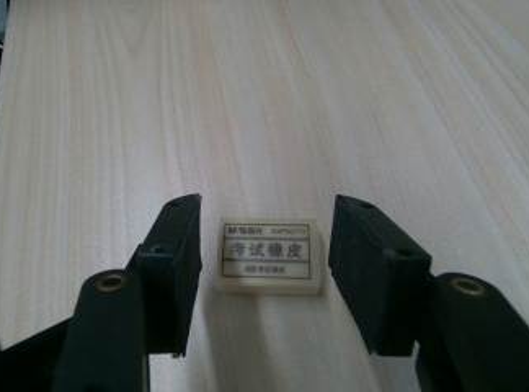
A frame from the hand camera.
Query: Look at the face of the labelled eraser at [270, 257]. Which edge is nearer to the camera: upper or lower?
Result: Lower
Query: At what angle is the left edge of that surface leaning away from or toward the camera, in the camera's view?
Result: 0°
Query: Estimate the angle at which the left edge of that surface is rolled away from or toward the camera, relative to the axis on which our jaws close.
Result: 6° away
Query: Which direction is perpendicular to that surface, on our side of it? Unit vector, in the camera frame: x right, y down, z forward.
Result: [-0.01, -0.38, -0.92]
